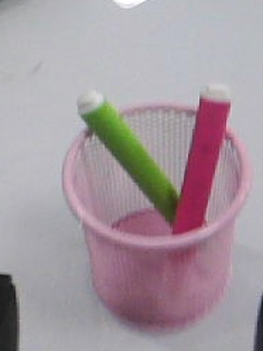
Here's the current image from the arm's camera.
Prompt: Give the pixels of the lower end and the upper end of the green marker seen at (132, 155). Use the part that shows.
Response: (181, 215) and (83, 94)

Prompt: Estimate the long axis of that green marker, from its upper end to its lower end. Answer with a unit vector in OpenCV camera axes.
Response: x=0.51, y=0.60, z=0.62

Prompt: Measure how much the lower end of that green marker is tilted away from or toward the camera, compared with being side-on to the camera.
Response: away by 37 degrees

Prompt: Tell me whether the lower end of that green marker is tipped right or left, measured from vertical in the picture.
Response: right

